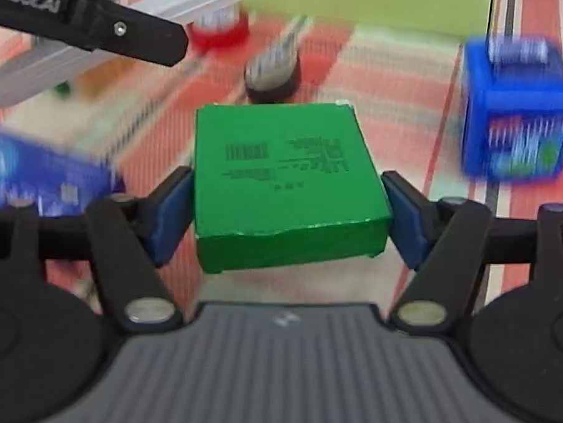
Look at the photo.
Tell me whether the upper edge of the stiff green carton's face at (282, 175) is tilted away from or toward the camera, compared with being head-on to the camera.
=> Away from the camera.
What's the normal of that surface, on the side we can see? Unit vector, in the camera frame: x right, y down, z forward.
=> (0.03, -0.63, -0.78)
